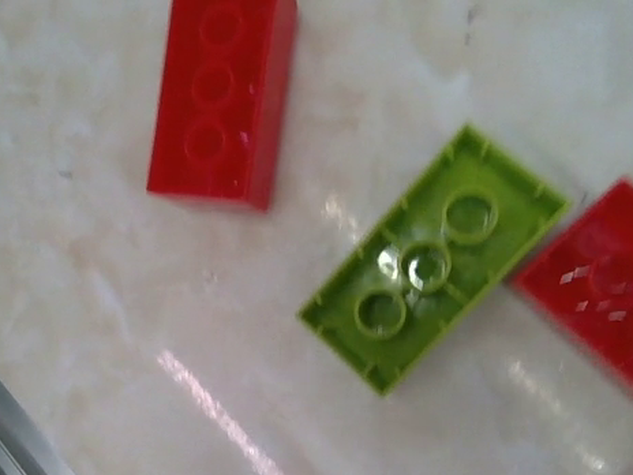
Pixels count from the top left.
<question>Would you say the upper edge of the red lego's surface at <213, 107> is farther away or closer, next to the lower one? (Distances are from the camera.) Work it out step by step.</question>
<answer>Normal (right, down, forward): [-0.18, -0.13, -0.98]
Result: Farther away</answer>
